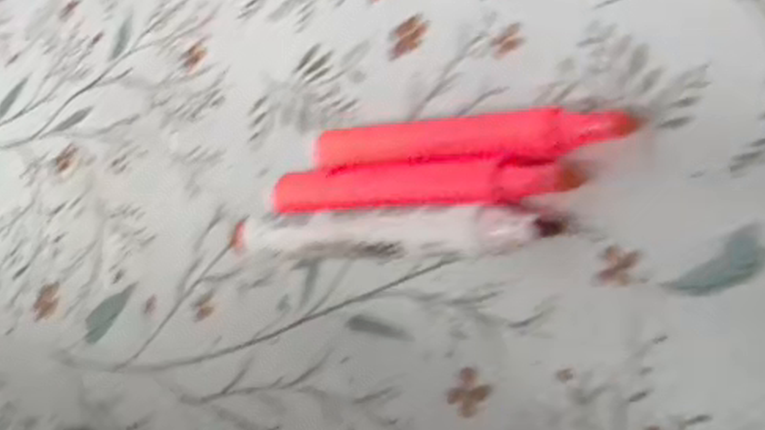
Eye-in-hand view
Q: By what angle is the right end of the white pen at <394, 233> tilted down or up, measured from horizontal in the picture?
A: 2 deg up
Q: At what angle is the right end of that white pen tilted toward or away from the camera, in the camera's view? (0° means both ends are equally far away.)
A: 39 deg toward the camera
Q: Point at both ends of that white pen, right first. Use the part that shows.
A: <565, 227> and <232, 239>
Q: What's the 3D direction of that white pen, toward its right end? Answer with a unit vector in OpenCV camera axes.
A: [0.78, -0.04, -0.62]
